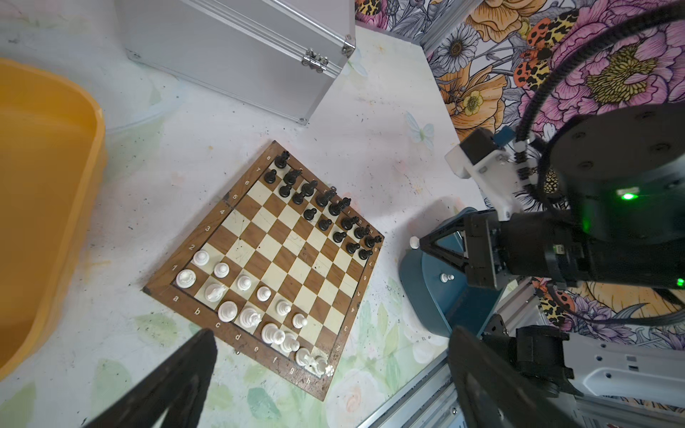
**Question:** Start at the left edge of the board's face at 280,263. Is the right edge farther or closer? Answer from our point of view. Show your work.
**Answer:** Normal (right, down, forward): (0.52, -0.29, -0.80)
Result: farther

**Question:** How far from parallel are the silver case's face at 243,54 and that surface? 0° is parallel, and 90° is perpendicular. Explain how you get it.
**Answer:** Normal (right, down, forward): (0.00, 0.94, -0.33)
Other normal: (0.52, -0.29, -0.80)
Result: 90 degrees

